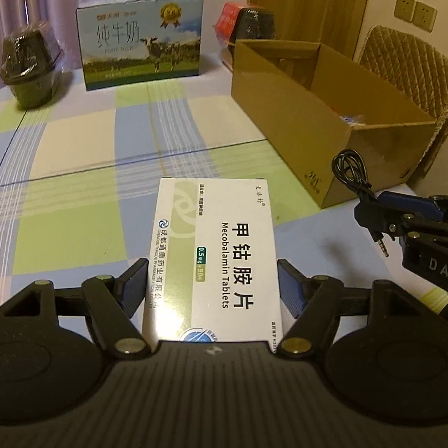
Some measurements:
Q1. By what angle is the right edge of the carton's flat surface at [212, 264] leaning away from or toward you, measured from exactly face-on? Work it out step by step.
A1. Normal (right, down, forward): (0.04, -0.50, -0.87)
Result: Away from me by 1 deg.

